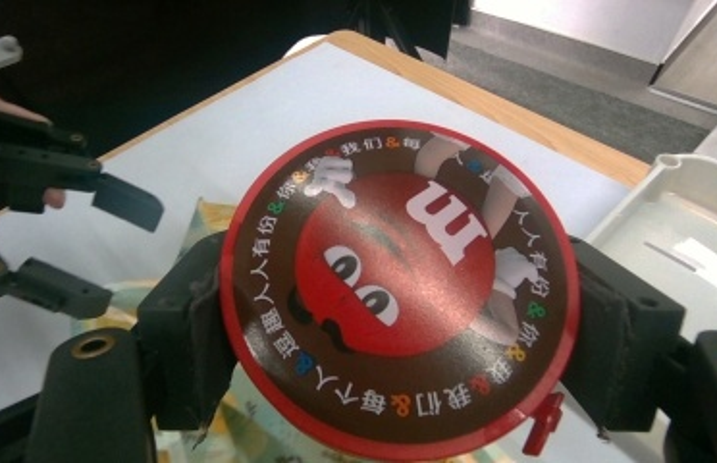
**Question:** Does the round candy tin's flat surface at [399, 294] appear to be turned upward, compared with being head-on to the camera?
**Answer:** Yes

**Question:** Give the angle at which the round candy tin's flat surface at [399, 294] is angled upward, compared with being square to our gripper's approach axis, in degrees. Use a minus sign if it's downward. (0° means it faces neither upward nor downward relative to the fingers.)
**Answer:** 44

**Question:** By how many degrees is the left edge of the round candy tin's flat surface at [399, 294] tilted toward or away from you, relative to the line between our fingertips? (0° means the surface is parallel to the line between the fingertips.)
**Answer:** 0°

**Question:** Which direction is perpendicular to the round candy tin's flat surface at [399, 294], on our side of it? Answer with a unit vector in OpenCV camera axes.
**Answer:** [0.03, -0.43, -0.90]

